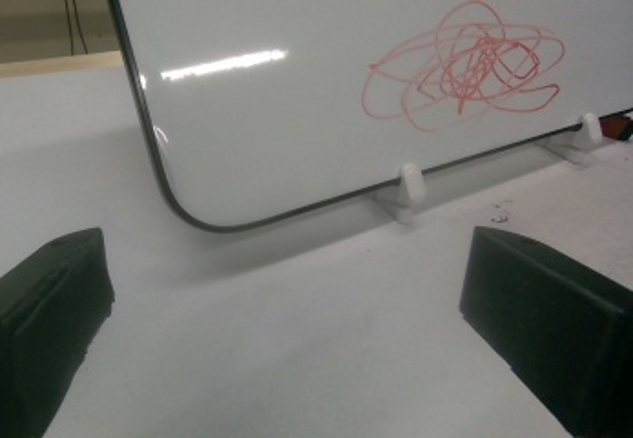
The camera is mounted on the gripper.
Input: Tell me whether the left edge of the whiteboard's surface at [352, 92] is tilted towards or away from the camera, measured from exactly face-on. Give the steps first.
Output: Normal (right, down, forward): [0.52, -0.01, -0.85]
Result: Towards the camera
